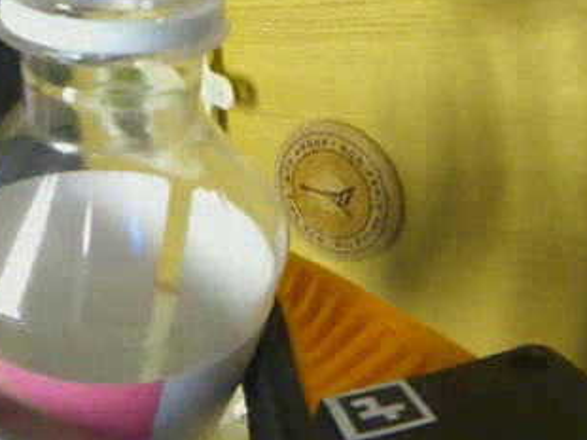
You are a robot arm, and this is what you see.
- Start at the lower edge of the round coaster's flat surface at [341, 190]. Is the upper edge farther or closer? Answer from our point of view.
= closer
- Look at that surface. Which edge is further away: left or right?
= the left edge
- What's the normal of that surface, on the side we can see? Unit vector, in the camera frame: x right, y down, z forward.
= (-0.72, 0.25, -0.65)
